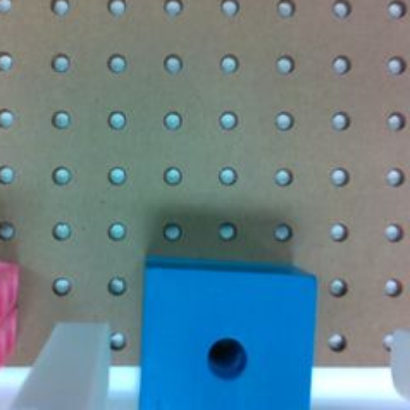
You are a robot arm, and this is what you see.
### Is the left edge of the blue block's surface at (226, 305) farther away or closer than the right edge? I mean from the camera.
closer

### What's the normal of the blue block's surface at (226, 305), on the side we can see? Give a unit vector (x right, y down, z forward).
(0.16, 0.01, -0.99)

